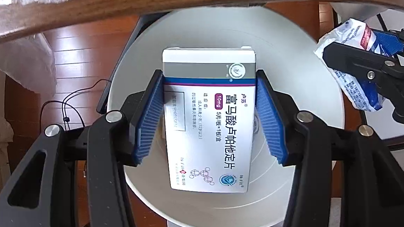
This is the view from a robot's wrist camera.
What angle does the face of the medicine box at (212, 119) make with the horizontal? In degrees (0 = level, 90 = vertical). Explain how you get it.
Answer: Normal (right, down, forward): x=-0.14, y=0.35, z=-0.93
Up: x=0.15, y=-0.11, z=-0.98
Result: 32°
